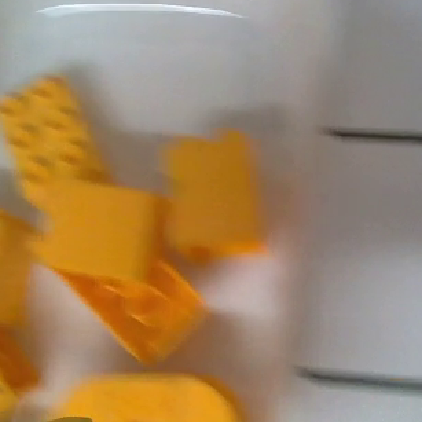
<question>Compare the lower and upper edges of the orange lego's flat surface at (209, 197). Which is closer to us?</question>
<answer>Lower.</answer>
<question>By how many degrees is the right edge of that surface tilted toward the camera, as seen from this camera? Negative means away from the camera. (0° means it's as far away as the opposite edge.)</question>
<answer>9</answer>
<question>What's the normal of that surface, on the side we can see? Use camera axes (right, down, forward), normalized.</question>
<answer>x=-0.14, y=-0.31, z=-0.94</answer>
